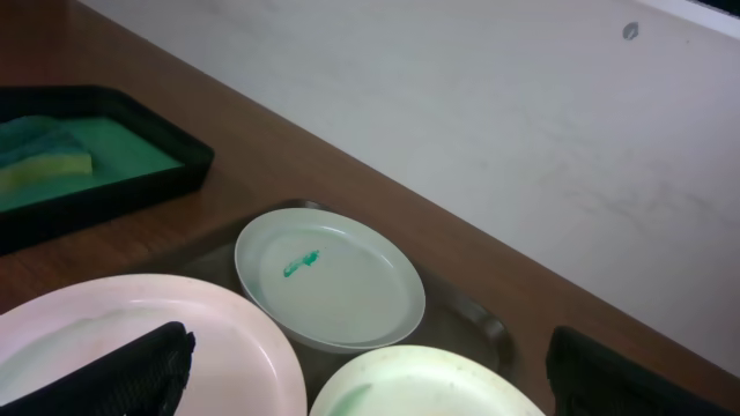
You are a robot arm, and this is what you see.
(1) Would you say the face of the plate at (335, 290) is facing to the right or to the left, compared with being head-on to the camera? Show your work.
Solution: Normal (right, down, forward): x=0.39, y=-0.80, z=-0.47
Result: Right
